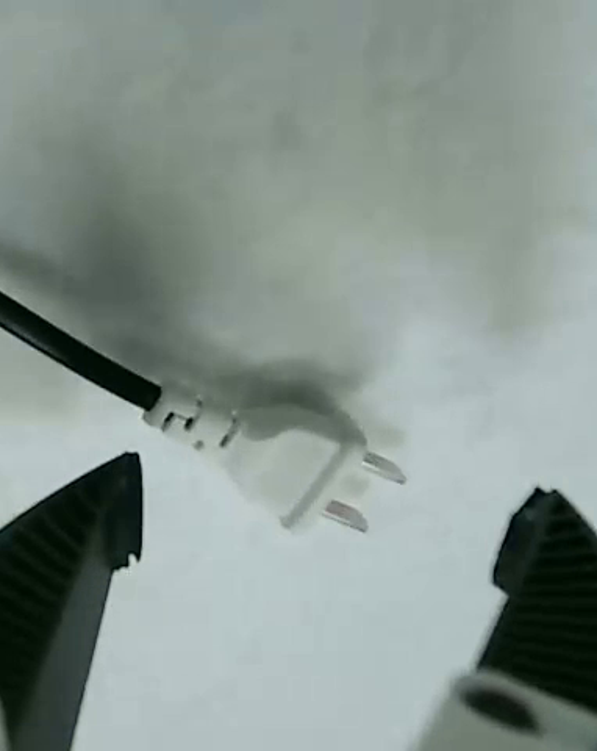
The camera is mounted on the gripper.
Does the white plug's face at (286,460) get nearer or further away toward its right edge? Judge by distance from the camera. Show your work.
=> Normal (right, down, forward): (0.28, 0.45, -0.85)
Result: Further away.
